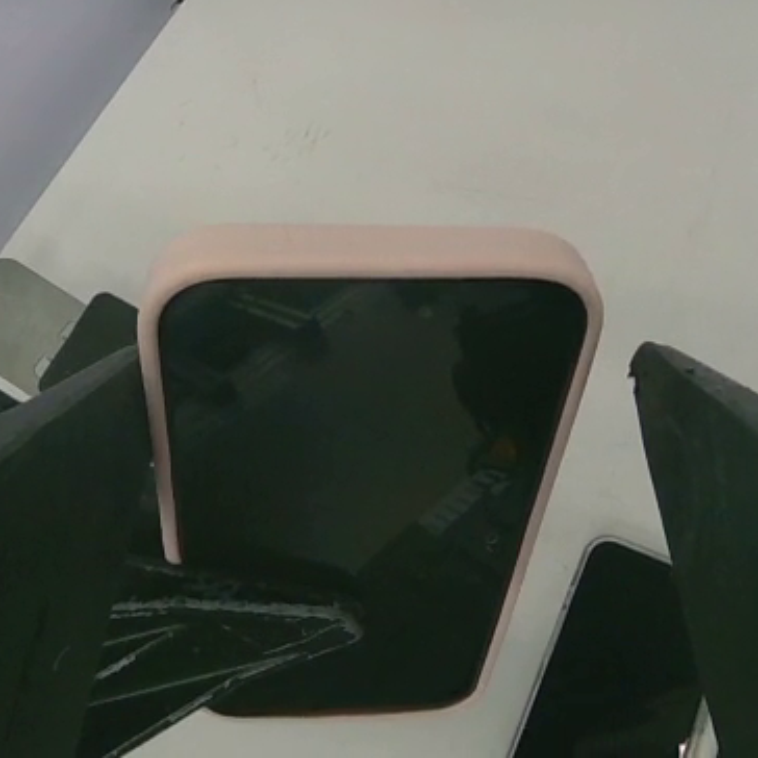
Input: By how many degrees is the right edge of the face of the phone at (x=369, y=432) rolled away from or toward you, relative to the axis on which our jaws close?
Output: 5° away
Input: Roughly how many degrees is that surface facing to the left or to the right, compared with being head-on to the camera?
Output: 4° right
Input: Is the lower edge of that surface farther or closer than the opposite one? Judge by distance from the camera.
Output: farther
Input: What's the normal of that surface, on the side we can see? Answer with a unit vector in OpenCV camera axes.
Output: x=0.05, y=0.69, z=-0.72
